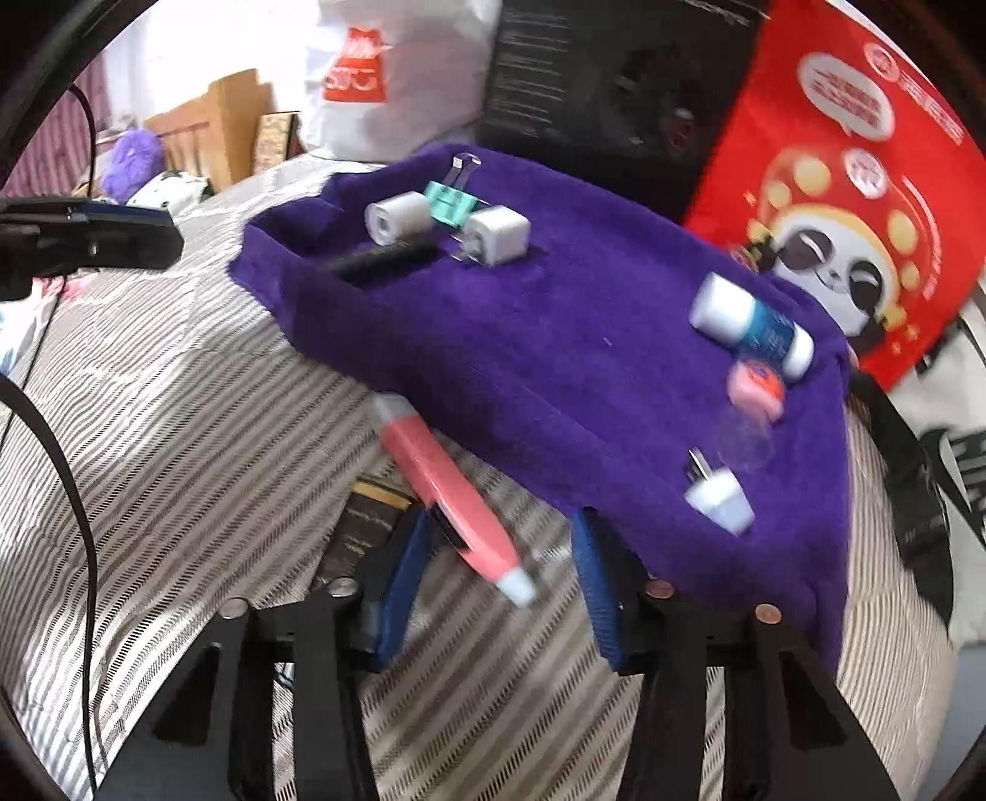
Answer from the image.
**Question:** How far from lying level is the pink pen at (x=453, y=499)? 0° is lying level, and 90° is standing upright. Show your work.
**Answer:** Ends: lower (x=531, y=601); upper (x=379, y=392)
Axis, upper to lower (right, down, forward): x=0.59, y=0.70, z=-0.40
Up: x=0.09, y=-0.59, z=-0.80
Result: 2°

